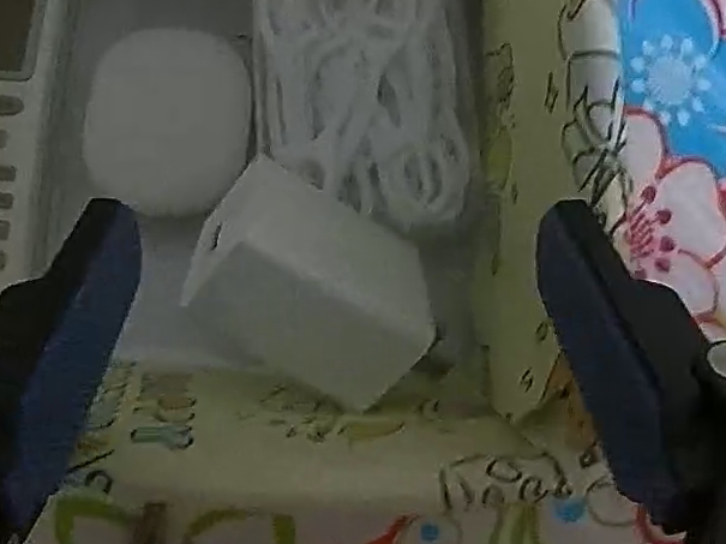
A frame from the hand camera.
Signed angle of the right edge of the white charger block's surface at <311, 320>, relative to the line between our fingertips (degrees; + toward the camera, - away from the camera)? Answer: 7
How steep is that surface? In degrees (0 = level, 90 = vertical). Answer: 34 degrees
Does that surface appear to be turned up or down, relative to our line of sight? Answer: down
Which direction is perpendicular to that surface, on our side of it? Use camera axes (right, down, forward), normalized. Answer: x=-0.09, y=0.55, z=-0.83
